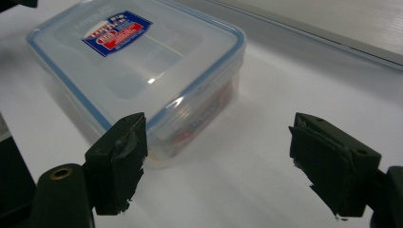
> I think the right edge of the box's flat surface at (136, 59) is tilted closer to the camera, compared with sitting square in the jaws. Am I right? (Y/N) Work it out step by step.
Normal (right, down, forward): [-0.13, -0.49, -0.86]
Line between the fingertips: [1.00, 0.01, 0.01]
Result: Y
